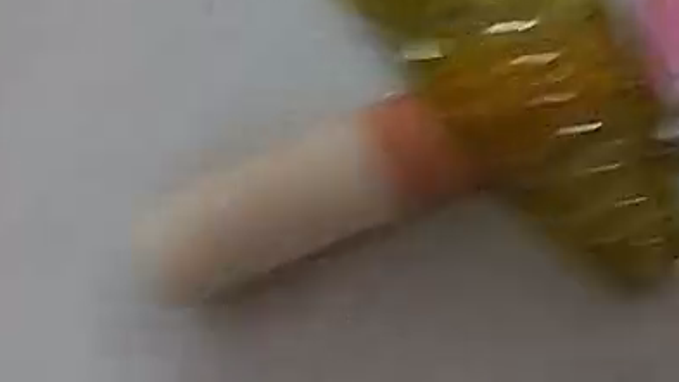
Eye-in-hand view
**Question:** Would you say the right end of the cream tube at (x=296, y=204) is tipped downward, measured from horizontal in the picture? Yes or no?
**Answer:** no

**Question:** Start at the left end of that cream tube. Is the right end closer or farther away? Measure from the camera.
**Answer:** closer

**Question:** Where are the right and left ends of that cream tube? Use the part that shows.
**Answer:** (x=452, y=131) and (x=143, y=279)

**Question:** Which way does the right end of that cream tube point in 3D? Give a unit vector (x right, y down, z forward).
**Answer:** (0.86, -0.39, -0.34)

